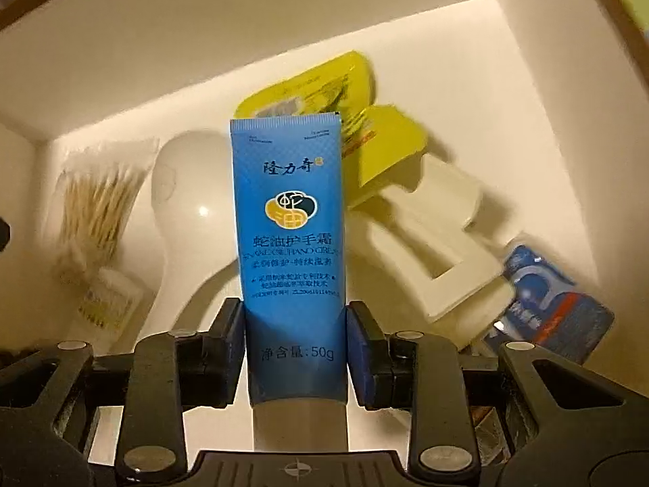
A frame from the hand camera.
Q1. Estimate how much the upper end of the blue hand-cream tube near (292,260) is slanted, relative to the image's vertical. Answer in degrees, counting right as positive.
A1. -3

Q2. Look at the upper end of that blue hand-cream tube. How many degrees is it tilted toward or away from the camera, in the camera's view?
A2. 1° away from the camera

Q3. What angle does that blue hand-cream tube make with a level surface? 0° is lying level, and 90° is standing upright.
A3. 15°

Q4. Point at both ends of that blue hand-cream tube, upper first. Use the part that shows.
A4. (284,115) and (301,404)

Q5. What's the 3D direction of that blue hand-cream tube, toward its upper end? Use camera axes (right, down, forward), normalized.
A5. [-0.06, -1.00, 0.04]

